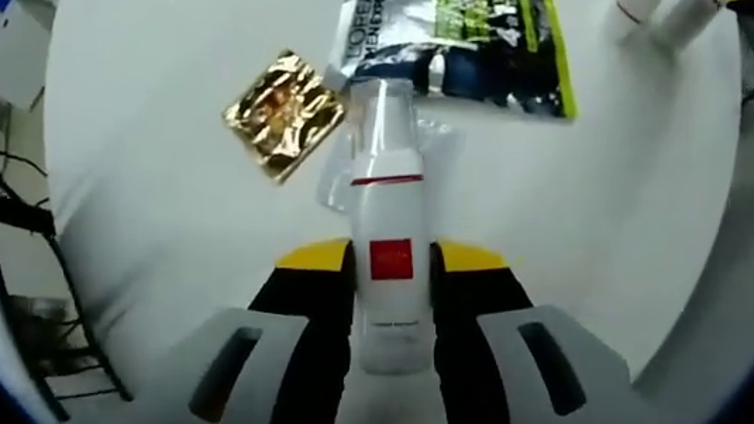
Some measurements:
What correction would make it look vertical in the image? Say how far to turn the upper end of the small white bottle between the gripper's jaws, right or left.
turn it 2 degrees right
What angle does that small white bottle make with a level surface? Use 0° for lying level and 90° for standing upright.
4 degrees
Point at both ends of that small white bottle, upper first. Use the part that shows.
x=384, y=80 and x=395, y=373
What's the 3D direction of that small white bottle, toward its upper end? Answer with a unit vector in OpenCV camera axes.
[-0.03, -1.00, -0.02]
